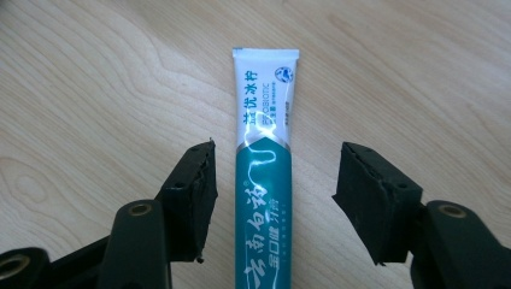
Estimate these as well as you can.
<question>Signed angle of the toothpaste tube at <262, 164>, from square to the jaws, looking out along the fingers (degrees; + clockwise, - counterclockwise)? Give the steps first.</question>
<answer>Ends: upper <263, 48>; lower <262, 288>
Axis, lower to upper (right, down, forward): [0.01, -0.97, 0.23]
Fingers: [-0.01, -0.31, 0.95]
Result: 1</answer>
